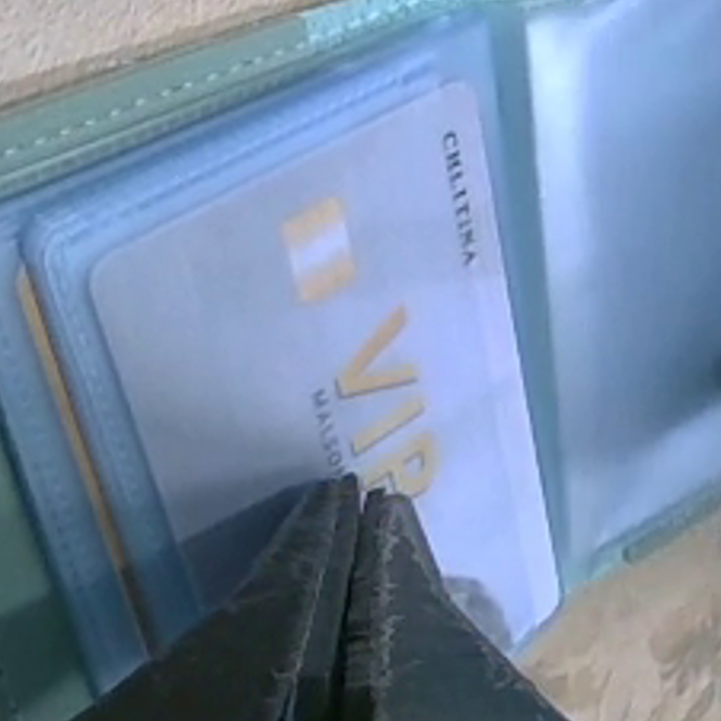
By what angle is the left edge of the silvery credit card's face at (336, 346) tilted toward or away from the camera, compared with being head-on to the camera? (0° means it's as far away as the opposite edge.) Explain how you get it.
Normal (right, down, forward): x=0.60, y=0.29, z=-0.75
Result: 38° toward.

